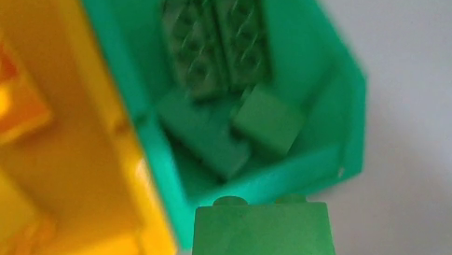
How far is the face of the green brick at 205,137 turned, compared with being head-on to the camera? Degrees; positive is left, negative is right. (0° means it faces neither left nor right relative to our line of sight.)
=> -3
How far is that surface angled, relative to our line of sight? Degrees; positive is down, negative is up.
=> -23
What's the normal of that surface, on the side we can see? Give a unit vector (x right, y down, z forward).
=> x=0.10, y=-0.41, z=-0.91
